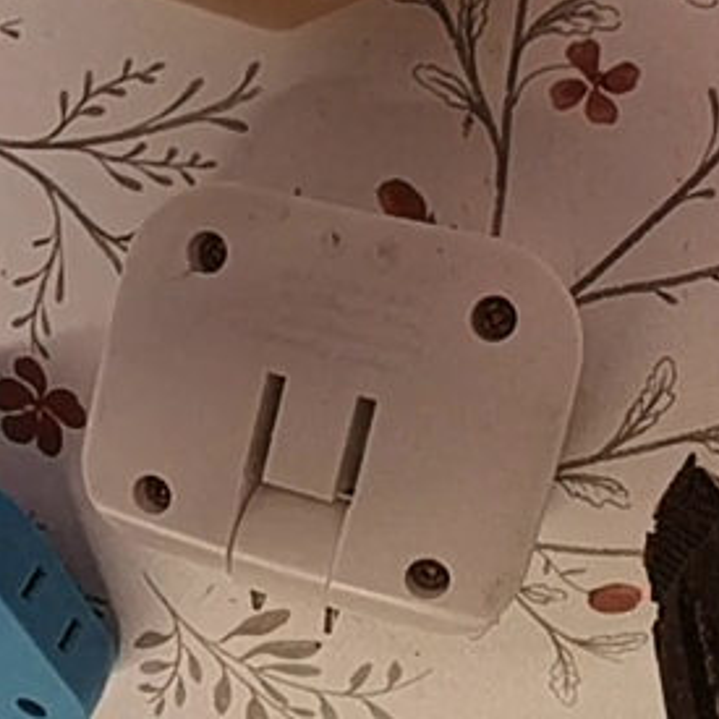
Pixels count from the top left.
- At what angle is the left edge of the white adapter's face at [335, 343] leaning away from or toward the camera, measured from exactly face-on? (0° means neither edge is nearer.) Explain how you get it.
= Normal (right, down, forward): [-0.22, 0.07, -0.97]
Result: 14° away
